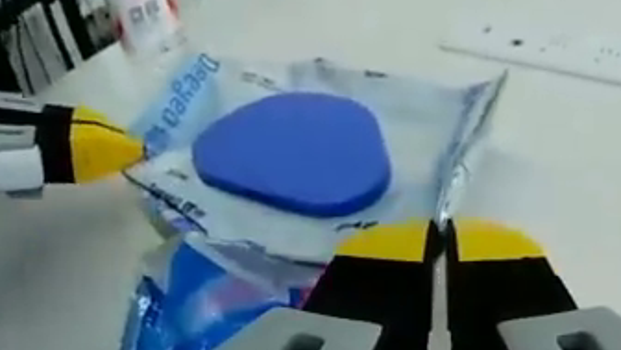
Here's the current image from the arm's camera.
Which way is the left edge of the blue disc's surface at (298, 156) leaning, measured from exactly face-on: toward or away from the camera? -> Away
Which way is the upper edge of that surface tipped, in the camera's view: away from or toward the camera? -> Away
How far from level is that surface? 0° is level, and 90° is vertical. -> 3°
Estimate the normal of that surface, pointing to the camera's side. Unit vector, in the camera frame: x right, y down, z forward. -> x=-0.31, y=-0.65, z=-0.69
